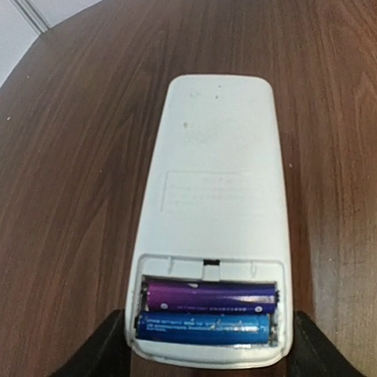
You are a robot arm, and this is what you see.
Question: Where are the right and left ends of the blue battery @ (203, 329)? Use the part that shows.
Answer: (269, 329) and (137, 325)

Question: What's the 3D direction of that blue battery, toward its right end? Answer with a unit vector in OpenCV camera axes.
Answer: [1.00, 0.02, -0.08]

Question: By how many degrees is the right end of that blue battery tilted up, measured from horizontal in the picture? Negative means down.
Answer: -2

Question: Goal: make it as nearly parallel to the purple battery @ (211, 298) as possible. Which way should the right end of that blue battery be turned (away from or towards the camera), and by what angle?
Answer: turn it towards the camera by 1 degree

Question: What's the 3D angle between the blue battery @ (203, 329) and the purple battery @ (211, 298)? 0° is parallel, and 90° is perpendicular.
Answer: 1 degree

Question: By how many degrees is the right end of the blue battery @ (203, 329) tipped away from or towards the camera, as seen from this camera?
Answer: towards by 1 degree

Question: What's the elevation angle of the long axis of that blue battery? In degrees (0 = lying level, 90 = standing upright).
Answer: 21 degrees

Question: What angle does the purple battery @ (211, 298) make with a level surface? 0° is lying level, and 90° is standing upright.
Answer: 20 degrees

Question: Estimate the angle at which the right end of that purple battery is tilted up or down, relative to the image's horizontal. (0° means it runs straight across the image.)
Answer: 0 degrees

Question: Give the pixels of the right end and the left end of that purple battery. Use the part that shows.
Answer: (276, 297) and (146, 296)

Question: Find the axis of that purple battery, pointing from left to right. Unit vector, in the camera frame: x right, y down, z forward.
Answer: [1.00, 0.00, -0.09]

